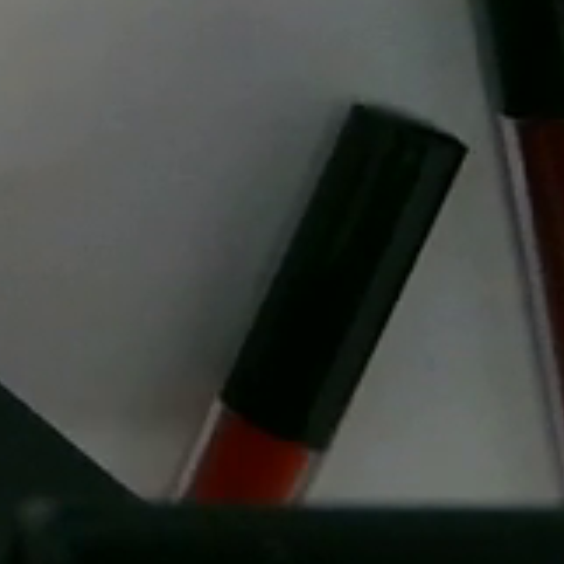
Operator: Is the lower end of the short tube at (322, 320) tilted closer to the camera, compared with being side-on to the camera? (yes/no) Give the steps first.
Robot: Ends: lower (229, 521); upper (414, 118)
Axis, upper to lower (right, down, forward): [-0.40, 0.90, 0.19]
Result: No
